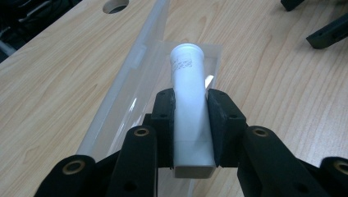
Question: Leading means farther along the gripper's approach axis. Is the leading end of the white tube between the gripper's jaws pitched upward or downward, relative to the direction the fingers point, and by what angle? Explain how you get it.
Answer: Ends: upper (186, 43); lower (194, 177)
Axis, lower to upper (right, down, forward): x=0.00, y=-0.82, z=0.58
Fingers: x=0.00, y=-0.30, z=0.95
Result: 37° up

